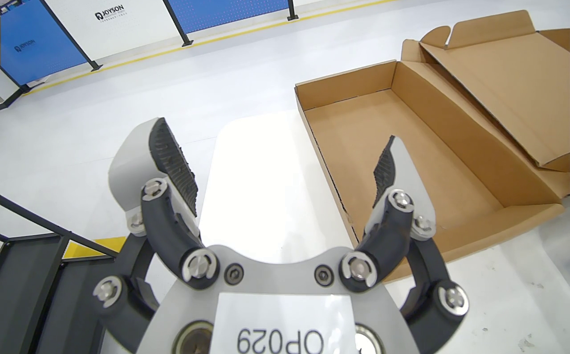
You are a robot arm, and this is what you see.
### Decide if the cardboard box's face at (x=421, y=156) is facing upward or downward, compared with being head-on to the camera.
Up

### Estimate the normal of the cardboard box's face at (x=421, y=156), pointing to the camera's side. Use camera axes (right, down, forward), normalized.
(-0.11, -0.50, -0.86)

